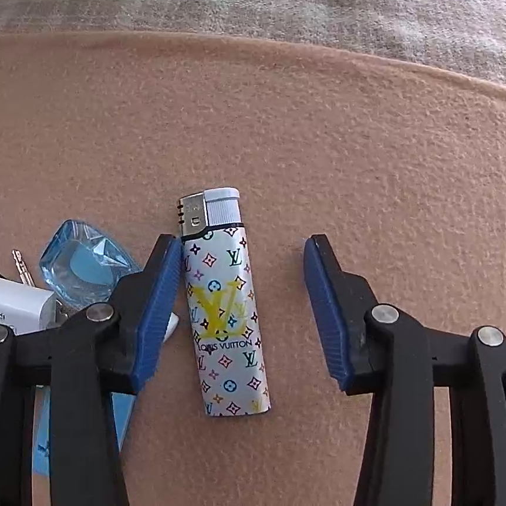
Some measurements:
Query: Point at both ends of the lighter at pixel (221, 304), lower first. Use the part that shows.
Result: (236, 416) and (208, 189)
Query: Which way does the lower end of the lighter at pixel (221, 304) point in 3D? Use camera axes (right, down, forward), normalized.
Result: [0.13, 0.99, -0.04]
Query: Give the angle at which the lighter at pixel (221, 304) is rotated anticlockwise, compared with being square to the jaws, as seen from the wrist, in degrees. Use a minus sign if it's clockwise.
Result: 8
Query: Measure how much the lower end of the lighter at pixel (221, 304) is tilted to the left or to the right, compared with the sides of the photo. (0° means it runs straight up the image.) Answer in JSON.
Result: {"direction": "right", "degrees": 7}
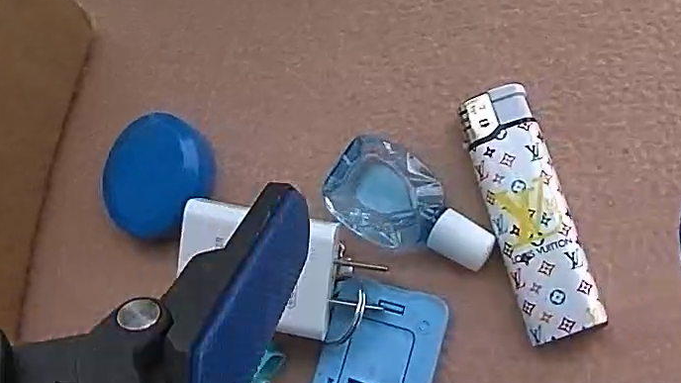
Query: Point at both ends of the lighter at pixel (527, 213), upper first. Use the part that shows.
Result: (486, 90) and (569, 336)
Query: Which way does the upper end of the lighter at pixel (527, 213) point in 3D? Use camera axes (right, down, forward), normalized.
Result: [-0.18, -0.92, 0.34]
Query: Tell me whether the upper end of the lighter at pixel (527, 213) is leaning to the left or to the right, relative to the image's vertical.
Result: left
